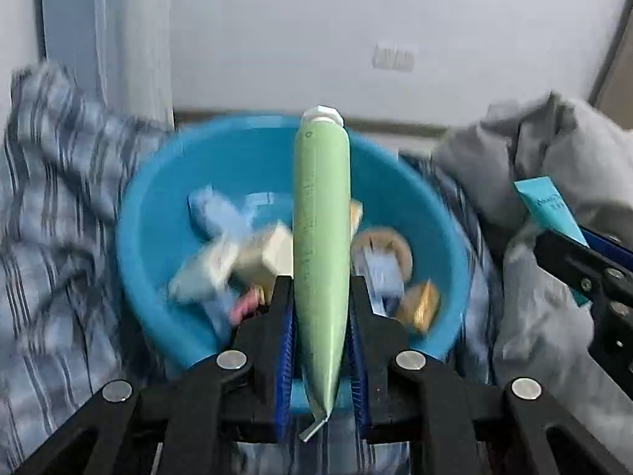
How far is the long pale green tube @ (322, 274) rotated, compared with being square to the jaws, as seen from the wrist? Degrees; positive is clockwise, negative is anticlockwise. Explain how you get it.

Ends: upper (322, 107); lower (320, 441)
Axis, lower to upper (right, down, forward): (0.01, -0.99, 0.17)
Fingers: (0.00, -0.39, 0.92)
Result: 0

